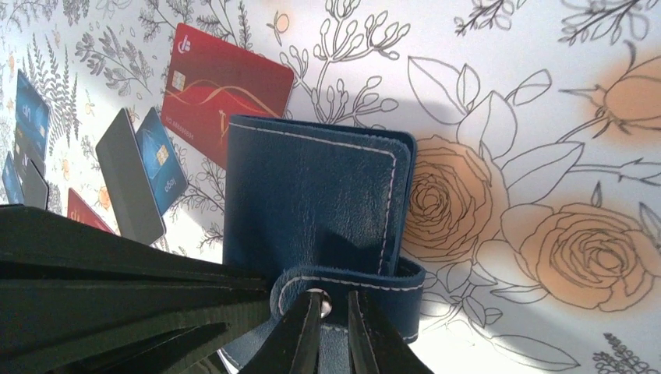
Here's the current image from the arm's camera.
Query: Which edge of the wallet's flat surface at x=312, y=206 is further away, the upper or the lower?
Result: lower
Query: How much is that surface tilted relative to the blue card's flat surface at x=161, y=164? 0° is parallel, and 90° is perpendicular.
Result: 1 deg
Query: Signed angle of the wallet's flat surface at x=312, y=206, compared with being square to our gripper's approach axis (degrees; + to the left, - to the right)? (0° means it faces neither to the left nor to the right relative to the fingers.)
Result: 34
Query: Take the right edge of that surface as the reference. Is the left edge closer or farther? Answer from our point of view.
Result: farther
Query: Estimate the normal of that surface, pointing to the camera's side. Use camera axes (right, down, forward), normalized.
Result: (-0.58, 0.10, -0.81)
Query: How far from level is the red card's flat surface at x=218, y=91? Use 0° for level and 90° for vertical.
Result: 0 deg
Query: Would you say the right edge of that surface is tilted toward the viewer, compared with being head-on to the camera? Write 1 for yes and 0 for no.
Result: 1
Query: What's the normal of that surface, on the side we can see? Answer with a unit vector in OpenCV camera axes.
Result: (-0.57, 0.09, -0.82)
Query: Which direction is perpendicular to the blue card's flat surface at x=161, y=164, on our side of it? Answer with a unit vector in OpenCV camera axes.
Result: (-0.57, 0.09, -0.82)
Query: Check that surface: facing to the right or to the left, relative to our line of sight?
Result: left
